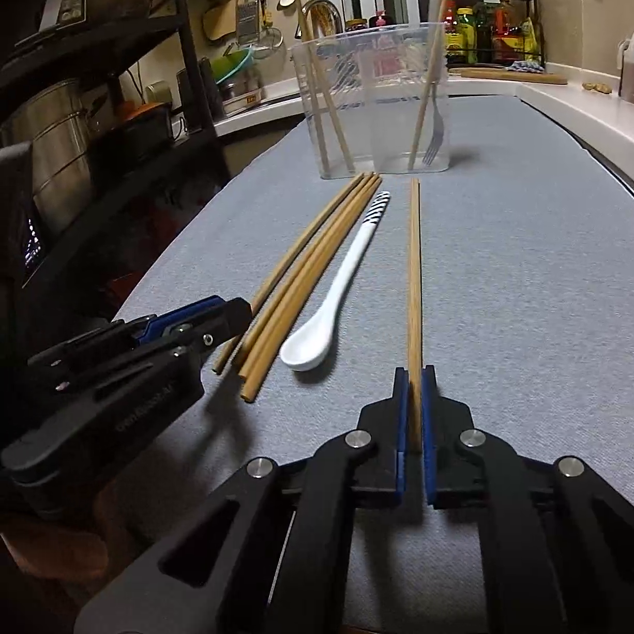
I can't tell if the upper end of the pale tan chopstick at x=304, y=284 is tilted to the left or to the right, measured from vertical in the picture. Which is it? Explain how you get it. Ends: upper x=378, y=176; lower x=240, y=397
Result: right
